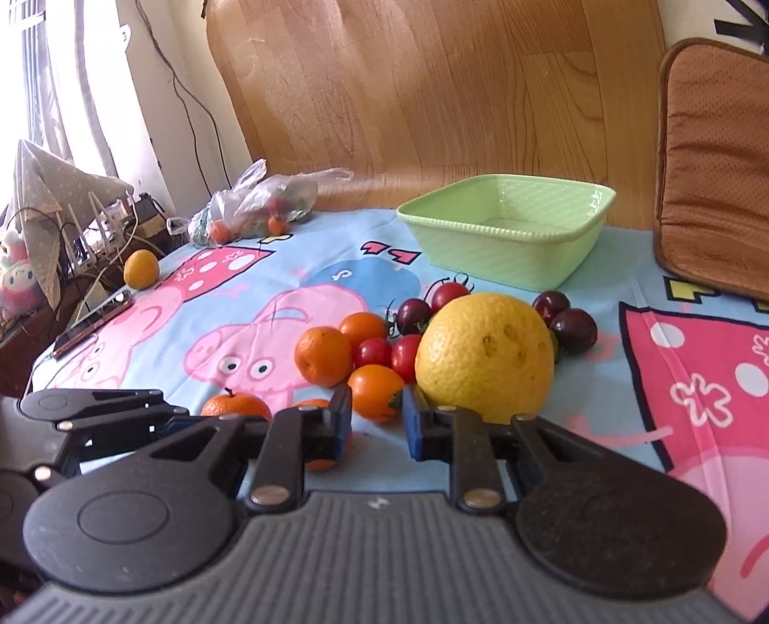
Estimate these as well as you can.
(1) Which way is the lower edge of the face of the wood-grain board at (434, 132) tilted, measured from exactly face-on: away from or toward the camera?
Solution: away from the camera
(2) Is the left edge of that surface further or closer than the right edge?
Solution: further
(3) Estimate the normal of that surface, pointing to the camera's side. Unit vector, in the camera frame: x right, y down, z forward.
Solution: x=-0.55, y=0.60, z=-0.58
